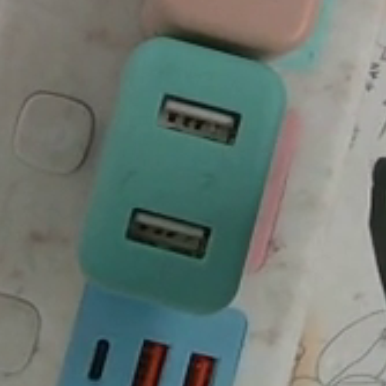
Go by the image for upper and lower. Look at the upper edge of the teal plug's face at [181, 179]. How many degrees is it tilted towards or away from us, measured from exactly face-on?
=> towards by 4°
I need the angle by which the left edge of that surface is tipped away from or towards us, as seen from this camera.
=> towards by 4°
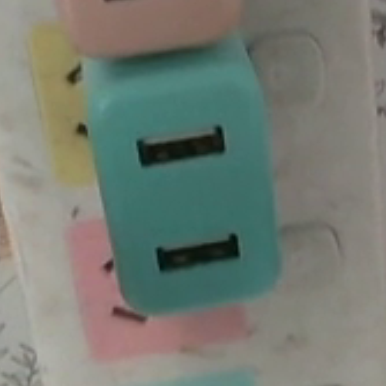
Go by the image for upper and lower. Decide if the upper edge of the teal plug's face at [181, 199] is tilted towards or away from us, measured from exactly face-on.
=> towards
